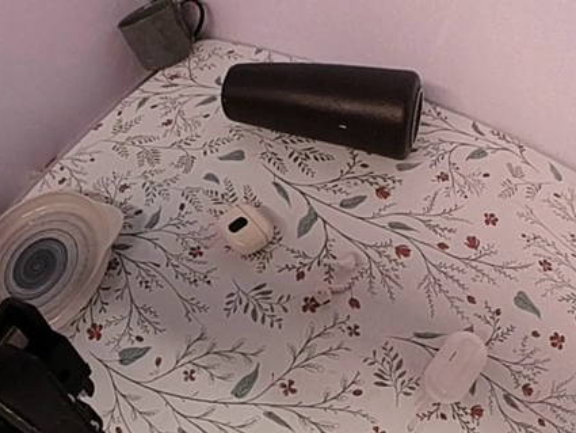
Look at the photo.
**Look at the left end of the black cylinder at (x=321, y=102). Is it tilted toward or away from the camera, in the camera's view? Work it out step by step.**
Ends: left (x=222, y=89); right (x=419, y=122)
Axis, right to left (right, down, forward): [-0.89, -0.24, 0.38]
Result: away

